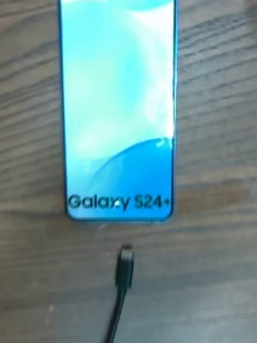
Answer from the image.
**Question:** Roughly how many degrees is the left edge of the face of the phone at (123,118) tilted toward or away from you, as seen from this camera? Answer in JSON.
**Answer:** {"direction": "away", "degrees": 3}

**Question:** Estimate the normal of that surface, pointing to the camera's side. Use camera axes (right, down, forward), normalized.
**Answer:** x=-0.04, y=0.08, z=-1.00

